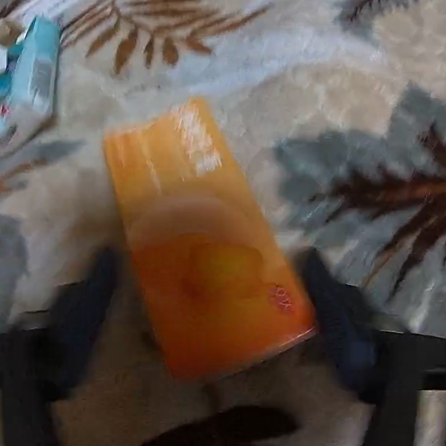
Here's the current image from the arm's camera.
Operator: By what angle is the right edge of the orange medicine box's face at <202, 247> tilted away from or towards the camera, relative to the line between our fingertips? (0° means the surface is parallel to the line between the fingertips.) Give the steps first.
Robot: Normal (right, down, forward): x=-0.08, y=-0.41, z=-0.91
Line between the fingertips: x=1.00, y=0.00, z=0.04
Result: towards by 7°
